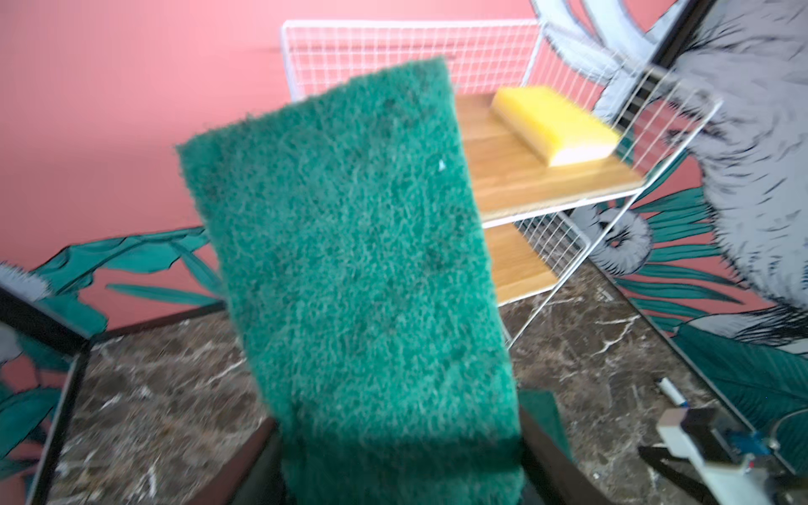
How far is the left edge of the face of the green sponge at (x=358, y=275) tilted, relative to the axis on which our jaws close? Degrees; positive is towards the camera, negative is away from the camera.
-6
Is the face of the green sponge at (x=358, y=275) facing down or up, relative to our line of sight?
down
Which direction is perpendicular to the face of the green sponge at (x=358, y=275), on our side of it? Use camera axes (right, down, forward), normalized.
x=-0.06, y=0.14, z=-0.99
